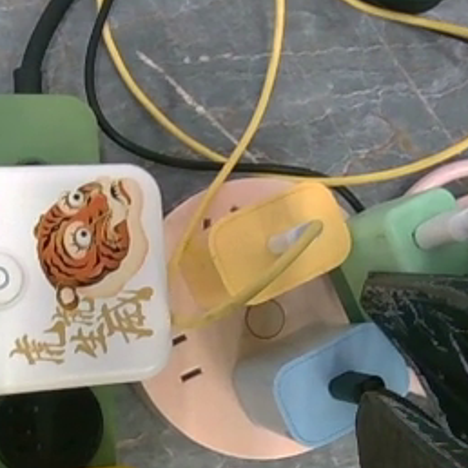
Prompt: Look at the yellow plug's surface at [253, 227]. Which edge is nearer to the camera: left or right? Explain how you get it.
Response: Normal (right, down, forward): (0.21, -0.13, -0.97)
Result: Left

